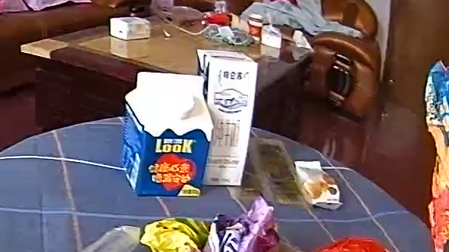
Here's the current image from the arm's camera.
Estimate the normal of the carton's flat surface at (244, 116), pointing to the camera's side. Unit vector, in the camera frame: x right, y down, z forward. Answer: [0.33, 0.38, -0.87]
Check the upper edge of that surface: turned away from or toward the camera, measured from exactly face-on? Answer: Toward.
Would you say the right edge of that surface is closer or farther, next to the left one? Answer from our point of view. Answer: Farther.
